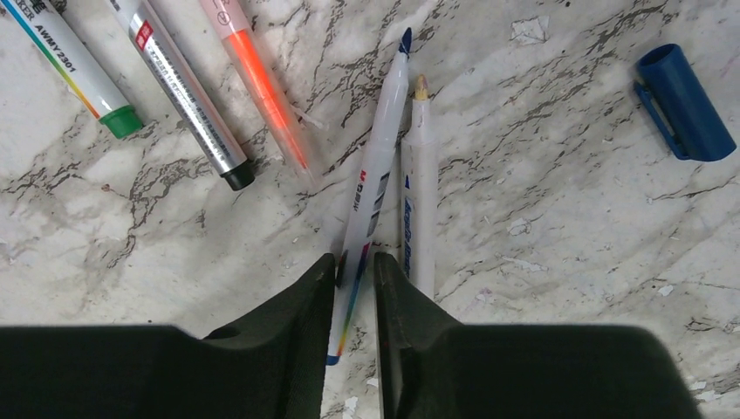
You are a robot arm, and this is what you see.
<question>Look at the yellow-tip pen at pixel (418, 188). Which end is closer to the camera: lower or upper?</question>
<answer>the upper end</answer>
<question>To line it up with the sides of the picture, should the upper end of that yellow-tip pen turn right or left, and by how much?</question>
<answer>turn it 1° left</answer>
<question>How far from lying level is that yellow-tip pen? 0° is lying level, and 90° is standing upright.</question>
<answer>1°</answer>
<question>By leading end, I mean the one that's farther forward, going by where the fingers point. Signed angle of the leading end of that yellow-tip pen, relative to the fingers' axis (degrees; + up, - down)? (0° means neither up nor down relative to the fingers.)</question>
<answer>65</answer>
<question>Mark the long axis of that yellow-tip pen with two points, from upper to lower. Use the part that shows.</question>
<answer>(420, 75) and (415, 297)</answer>
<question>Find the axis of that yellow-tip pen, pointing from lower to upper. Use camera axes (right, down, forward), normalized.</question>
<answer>(-0.03, -0.91, -0.41)</answer>
